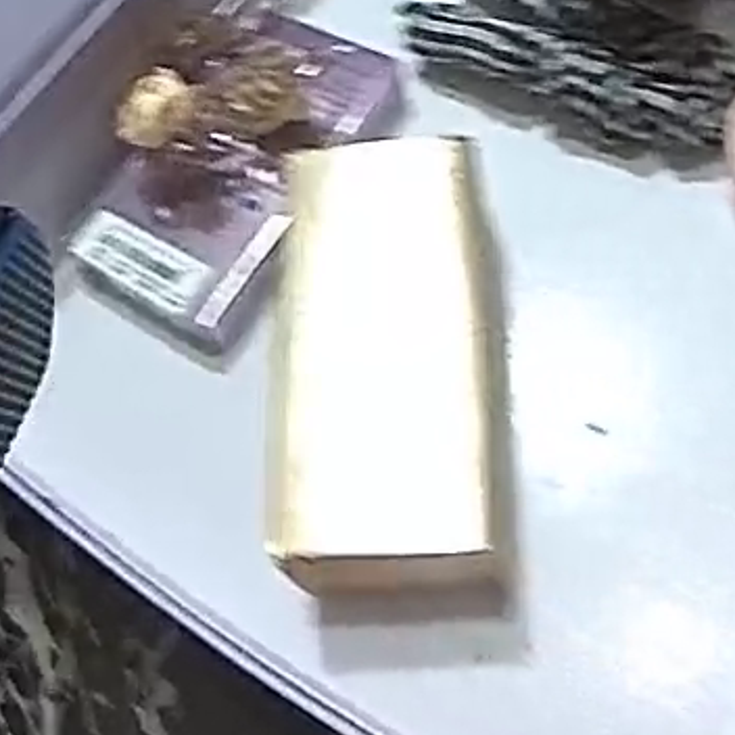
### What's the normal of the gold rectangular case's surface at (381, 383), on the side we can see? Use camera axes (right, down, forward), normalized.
x=-0.18, y=-0.38, z=-0.91

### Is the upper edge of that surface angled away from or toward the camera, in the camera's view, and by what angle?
Away from the camera by 22°.

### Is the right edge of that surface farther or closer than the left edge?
Closer.

